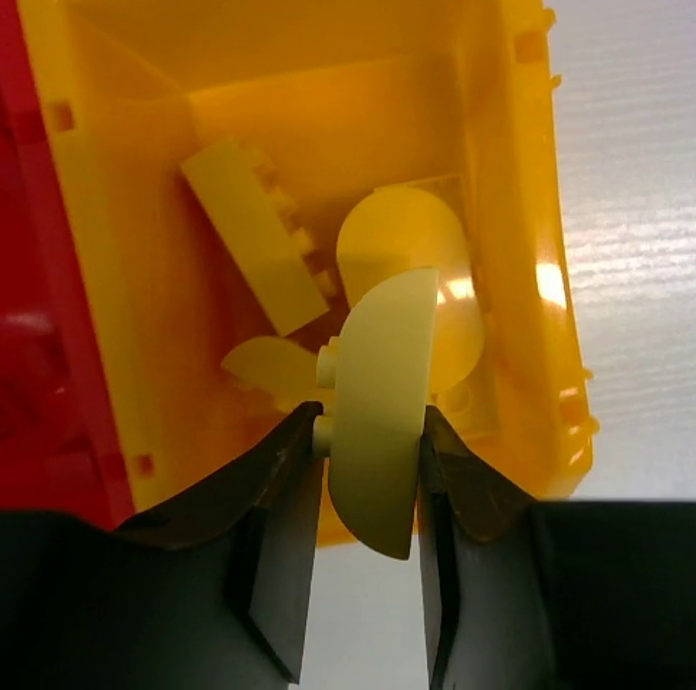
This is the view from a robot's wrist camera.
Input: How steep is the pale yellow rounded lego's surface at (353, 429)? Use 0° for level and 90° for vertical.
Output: 9°.
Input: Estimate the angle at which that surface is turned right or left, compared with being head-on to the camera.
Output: 9° left.
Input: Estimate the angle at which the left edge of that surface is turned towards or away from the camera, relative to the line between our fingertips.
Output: 4° away.
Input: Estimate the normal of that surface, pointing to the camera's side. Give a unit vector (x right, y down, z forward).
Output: x=-0.16, y=0.04, z=-0.99
